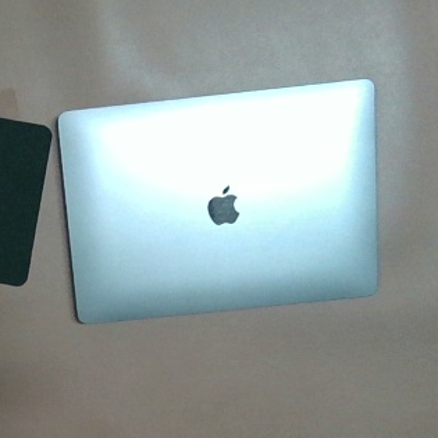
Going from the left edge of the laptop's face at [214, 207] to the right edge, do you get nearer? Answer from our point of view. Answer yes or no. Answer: No
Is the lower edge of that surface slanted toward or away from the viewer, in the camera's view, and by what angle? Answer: 2 degrees away from the viewer
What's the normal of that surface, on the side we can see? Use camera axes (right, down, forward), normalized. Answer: [0.28, 0.05, -0.96]
